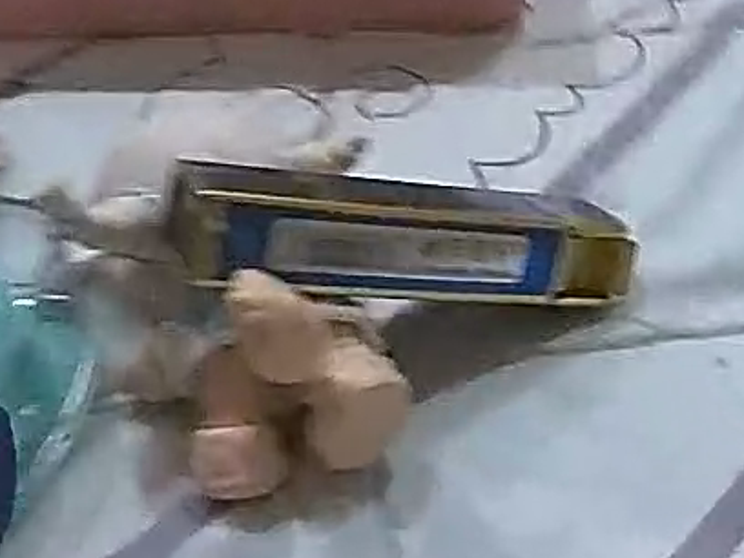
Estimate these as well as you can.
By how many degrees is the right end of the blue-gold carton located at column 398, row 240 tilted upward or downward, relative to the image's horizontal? 7° down
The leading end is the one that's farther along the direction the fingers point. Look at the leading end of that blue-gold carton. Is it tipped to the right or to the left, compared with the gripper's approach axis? right
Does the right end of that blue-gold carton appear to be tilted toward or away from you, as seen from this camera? away
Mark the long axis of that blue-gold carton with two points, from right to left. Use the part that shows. column 634, row 268 and column 163, row 208
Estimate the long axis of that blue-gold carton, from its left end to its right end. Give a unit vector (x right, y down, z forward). x=0.92, y=0.10, z=0.39
